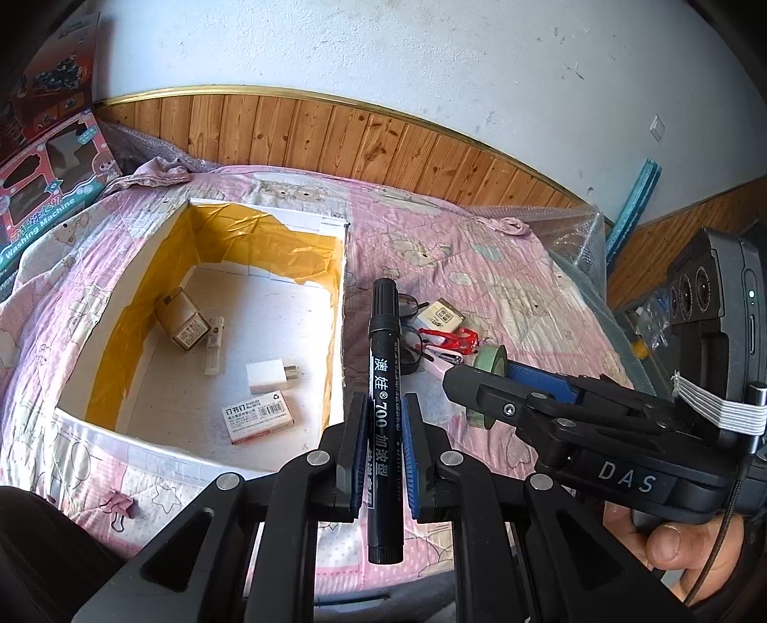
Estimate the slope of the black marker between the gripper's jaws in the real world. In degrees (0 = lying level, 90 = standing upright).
9 deg

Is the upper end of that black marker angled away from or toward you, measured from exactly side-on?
away

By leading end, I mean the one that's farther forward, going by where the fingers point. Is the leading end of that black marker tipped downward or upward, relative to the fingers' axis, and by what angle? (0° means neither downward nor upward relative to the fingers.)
43 deg up

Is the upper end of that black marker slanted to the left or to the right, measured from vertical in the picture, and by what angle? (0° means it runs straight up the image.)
0 deg

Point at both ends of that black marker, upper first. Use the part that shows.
(384, 278) and (385, 563)

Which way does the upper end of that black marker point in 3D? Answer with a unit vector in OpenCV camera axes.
x=0.00, y=-0.82, z=0.57

